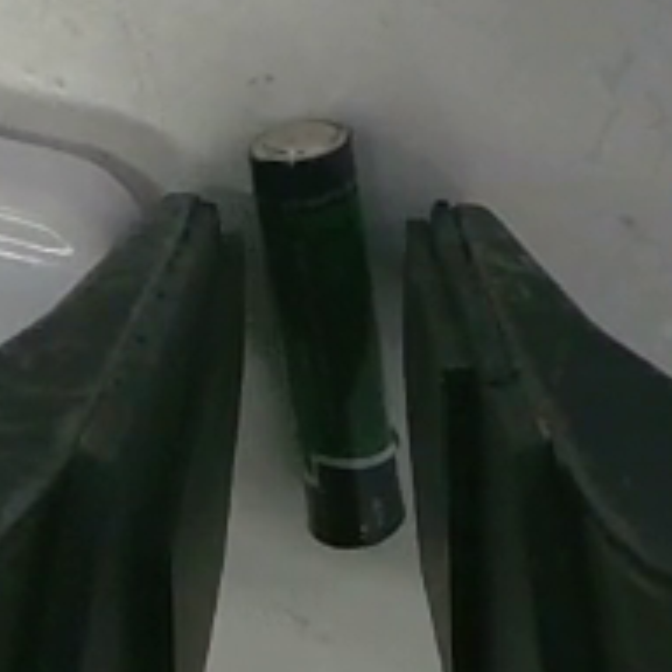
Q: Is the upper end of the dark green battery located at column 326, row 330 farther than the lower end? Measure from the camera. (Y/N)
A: N
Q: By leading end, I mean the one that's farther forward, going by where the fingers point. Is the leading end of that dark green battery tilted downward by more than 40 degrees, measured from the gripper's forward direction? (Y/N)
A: N
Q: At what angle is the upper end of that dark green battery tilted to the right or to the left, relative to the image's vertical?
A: 8 degrees to the left
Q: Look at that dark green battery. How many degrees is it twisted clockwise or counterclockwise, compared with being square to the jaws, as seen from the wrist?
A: 8 degrees counterclockwise
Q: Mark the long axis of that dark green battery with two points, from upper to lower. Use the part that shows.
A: column 295, row 121 and column 358, row 547
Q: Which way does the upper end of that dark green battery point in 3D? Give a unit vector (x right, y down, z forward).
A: x=-0.13, y=-0.85, z=-0.52
